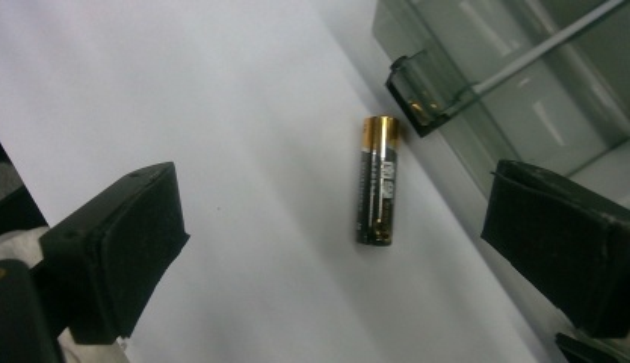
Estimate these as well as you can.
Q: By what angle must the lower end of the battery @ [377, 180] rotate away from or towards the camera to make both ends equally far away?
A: turn it 2° away from the camera
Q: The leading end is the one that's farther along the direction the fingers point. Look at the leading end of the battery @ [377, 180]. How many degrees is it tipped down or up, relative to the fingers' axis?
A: 72° up
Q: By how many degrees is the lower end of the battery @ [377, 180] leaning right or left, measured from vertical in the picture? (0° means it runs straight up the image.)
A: 5° left
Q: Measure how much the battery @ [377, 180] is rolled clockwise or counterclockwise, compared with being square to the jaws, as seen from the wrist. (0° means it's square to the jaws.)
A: 5° clockwise
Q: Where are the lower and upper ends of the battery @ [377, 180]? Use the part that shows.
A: [372, 245] and [383, 115]
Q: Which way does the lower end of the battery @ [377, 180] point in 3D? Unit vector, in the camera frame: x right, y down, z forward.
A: (-0.09, 1.00, -0.01)
